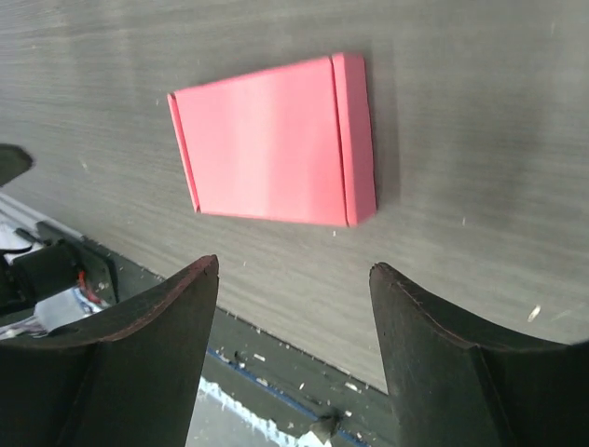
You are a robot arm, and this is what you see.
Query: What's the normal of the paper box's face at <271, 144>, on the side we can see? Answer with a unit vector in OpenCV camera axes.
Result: (-0.59, 0.33, -0.74)
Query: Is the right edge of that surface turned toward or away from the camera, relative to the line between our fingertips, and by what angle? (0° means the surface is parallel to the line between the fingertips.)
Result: 35 degrees toward
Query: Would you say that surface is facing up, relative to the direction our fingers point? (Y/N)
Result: Y
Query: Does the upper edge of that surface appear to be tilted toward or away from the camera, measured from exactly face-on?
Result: toward
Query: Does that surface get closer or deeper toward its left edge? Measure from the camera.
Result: deeper
